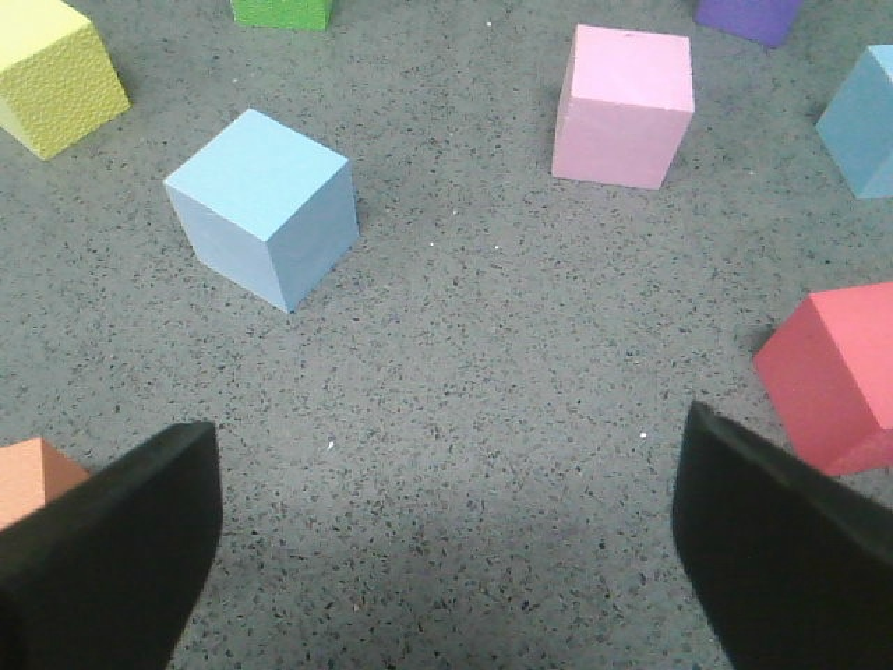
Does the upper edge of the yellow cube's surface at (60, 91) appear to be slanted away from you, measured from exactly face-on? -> No
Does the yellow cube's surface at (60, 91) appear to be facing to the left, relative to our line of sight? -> No
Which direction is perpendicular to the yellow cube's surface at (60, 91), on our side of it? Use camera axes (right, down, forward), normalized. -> [0.78, 0.56, -0.28]
